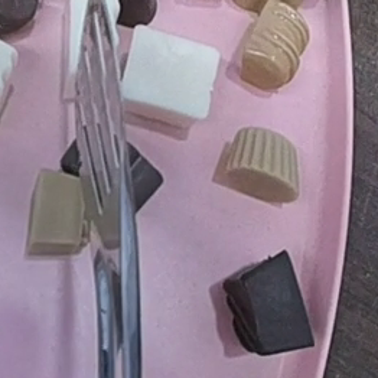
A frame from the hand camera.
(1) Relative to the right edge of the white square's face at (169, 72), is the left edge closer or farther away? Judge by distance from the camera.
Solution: Closer
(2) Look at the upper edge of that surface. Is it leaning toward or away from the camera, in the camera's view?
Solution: Away
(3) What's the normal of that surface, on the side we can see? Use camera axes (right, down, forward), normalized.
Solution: x=0.28, y=-0.26, z=-0.93
